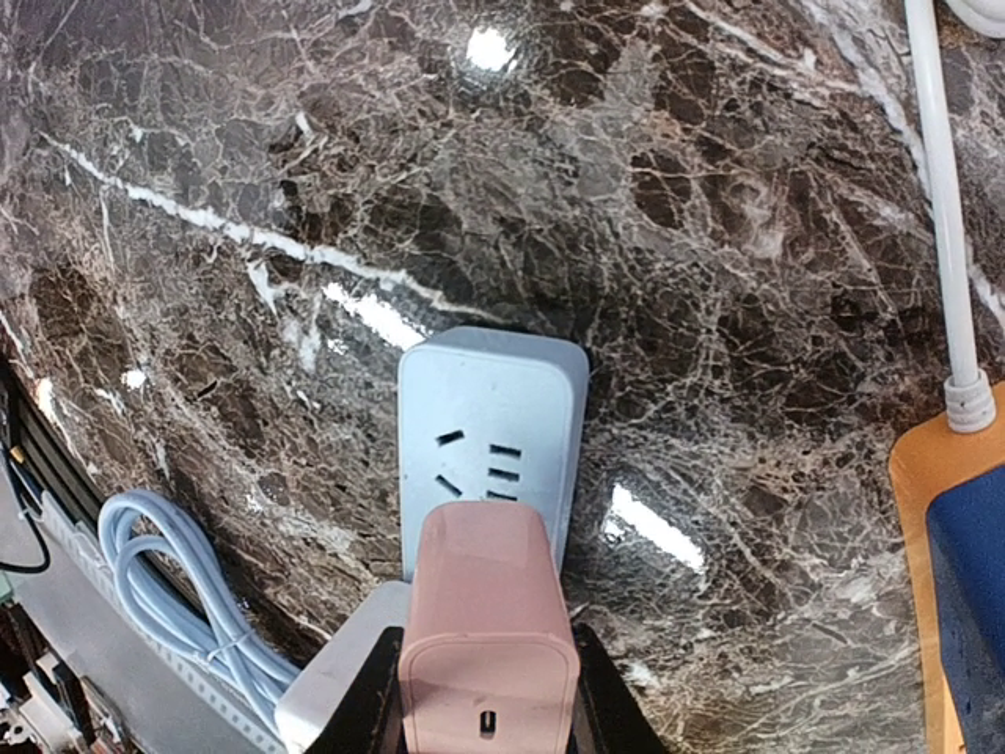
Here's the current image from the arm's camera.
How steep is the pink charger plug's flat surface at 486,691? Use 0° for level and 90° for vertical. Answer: 23 deg.
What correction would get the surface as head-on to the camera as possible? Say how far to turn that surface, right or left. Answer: Turn it left by 2 deg.
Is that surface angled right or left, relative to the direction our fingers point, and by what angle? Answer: Right by 2 deg.
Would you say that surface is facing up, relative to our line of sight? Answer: No.
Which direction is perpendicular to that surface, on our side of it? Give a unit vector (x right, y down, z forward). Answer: (0.05, 0.19, -0.98)
